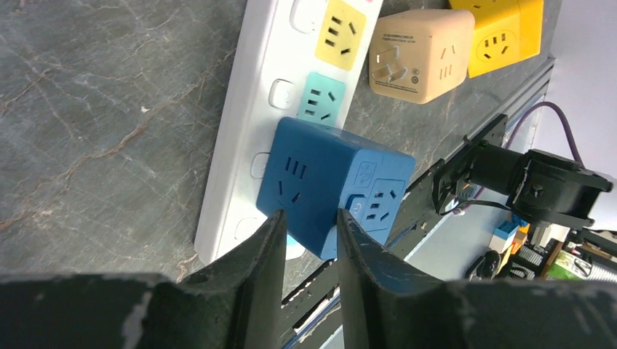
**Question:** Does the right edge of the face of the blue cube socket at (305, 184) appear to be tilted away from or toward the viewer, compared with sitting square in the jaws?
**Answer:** toward the viewer

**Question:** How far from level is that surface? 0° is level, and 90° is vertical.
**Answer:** 89°

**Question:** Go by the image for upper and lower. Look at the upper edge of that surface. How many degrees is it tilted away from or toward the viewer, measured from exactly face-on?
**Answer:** 4° away from the viewer

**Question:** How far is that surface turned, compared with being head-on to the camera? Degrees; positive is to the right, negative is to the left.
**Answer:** -44

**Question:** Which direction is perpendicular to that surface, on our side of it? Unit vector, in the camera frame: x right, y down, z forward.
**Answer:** x=-0.69, y=-0.07, z=-0.72

